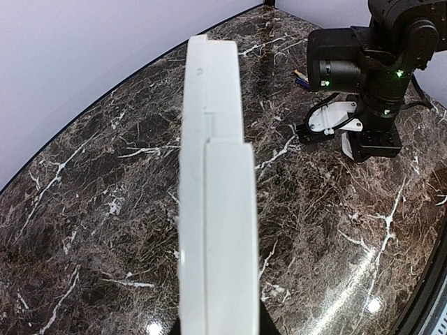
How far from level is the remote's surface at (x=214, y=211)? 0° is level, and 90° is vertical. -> 11°
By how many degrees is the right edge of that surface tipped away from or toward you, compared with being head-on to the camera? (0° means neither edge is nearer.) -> Toward by 2°
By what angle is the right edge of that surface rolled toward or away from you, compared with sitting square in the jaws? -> 0°
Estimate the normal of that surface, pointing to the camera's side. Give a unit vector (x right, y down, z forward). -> [0.00, -0.30, -0.96]
